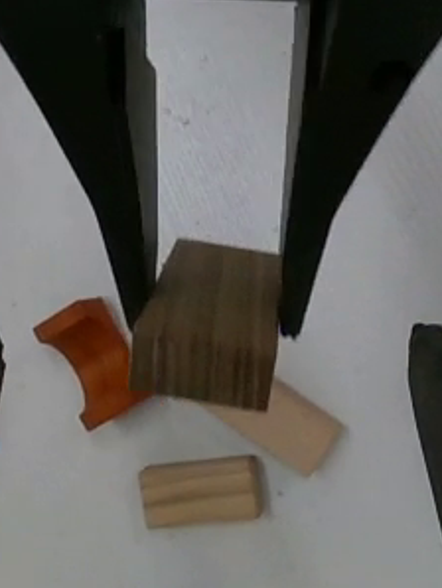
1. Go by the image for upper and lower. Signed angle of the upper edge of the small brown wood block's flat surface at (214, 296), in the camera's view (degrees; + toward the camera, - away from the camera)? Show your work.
Normal (right, down, forward): x=0.09, y=-0.92, z=-0.39
Result: -67
